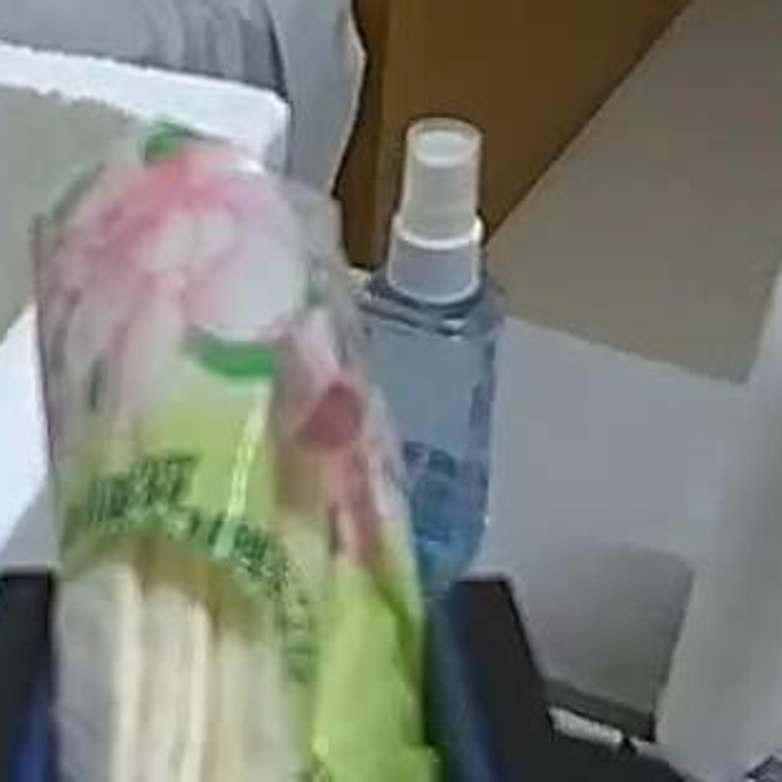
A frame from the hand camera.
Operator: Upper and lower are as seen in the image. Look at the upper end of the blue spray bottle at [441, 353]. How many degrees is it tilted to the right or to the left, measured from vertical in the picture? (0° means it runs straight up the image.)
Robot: 2° left
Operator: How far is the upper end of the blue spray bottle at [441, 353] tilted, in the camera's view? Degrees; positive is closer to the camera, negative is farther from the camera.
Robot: 33
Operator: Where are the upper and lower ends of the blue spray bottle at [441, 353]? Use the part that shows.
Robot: [431, 116] and [448, 589]
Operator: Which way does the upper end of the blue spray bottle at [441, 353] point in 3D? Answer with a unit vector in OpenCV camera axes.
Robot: [-0.05, -0.84, -0.55]
